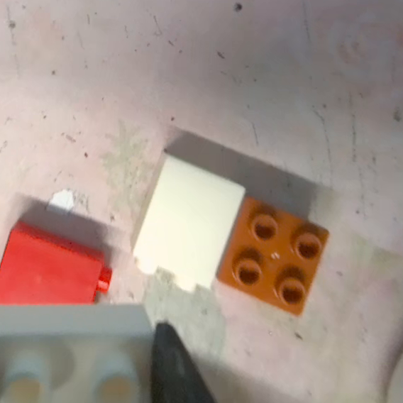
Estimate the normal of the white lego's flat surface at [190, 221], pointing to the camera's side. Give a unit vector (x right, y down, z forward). (0.16, 0.16, -0.97)
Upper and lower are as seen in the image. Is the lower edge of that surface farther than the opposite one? Yes.
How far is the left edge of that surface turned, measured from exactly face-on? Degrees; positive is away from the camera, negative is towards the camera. -8
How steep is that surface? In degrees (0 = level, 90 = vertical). 2 deg.
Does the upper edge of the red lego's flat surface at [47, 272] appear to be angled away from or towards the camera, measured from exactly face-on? Towards.
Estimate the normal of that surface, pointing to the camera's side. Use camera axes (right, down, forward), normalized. (0.18, 0.18, -0.97)
